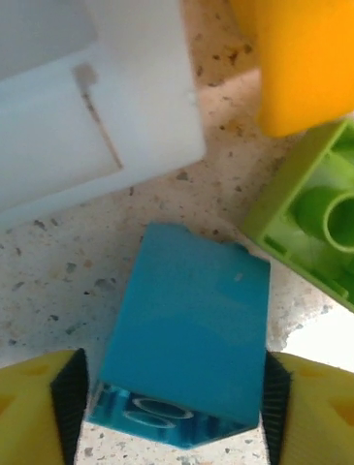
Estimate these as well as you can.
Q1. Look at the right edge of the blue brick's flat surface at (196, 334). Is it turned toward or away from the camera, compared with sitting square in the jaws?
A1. Away from the camera

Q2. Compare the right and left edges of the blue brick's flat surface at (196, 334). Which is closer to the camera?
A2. The left edge

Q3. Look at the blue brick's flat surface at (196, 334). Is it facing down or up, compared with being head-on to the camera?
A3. Up

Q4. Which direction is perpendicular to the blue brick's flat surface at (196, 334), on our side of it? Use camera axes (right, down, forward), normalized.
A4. (0.32, -0.57, -0.76)

